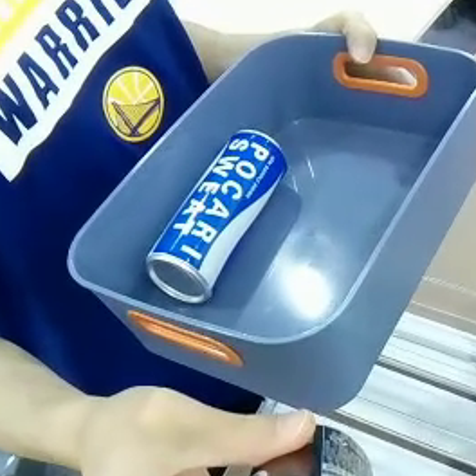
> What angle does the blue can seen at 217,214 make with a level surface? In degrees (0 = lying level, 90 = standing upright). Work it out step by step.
Ends: lower 163,291; upper 273,139
Axis, upper to lower (right, down, forward): (-0.49, 0.73, -0.48)
Up: (-0.27, -0.62, -0.73)
Result: 2 deg
